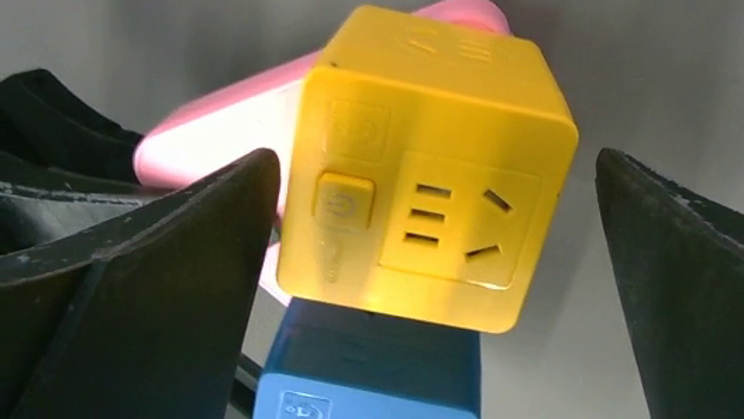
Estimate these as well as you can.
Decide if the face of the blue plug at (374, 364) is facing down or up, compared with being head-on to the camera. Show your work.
Normal (right, down, forward): x=0.09, y=-0.76, z=-0.64
Result: up
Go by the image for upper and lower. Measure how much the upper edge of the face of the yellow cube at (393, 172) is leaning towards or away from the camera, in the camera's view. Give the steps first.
Normal (right, down, forward): x=-0.15, y=0.53, z=-0.83
Result: towards the camera by 29 degrees
